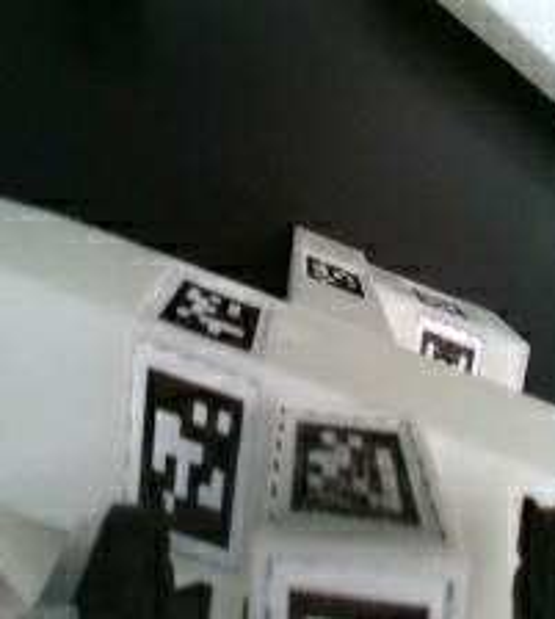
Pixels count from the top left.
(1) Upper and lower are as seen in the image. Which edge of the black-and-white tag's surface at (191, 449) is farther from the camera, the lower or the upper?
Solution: Lower
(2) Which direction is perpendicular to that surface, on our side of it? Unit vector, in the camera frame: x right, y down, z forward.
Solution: [-0.07, 0.26, -0.96]
